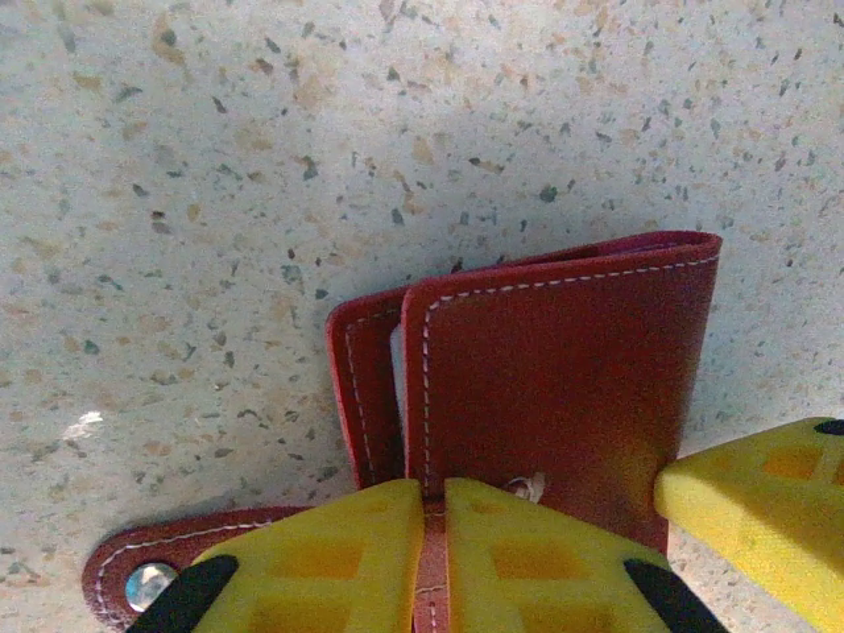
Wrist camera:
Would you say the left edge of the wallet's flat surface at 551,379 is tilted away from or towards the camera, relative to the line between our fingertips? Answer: Towards
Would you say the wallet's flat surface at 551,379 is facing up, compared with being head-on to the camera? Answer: No
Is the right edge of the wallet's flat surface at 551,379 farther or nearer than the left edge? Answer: Farther
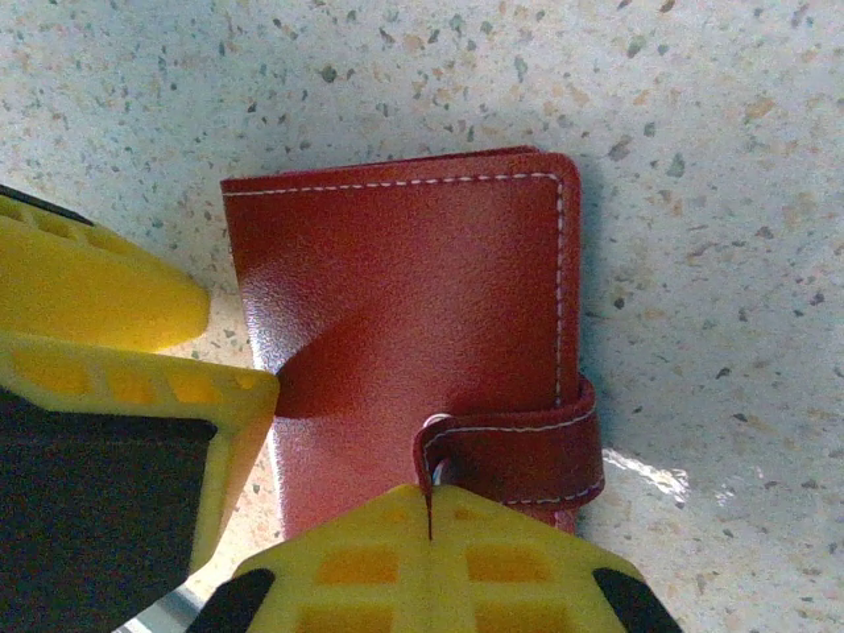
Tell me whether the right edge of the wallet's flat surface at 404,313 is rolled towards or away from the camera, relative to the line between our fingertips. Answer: Towards
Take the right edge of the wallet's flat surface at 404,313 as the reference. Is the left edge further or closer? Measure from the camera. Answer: Further
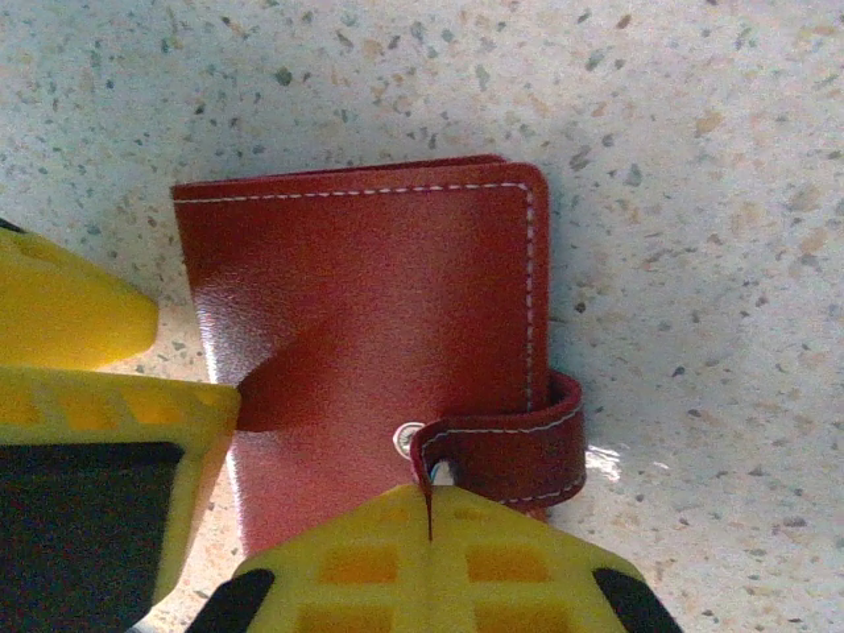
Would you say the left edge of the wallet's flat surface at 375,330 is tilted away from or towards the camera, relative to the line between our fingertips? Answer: Away
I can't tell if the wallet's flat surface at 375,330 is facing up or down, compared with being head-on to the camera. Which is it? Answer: Down
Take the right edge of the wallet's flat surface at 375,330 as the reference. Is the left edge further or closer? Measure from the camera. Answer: Further
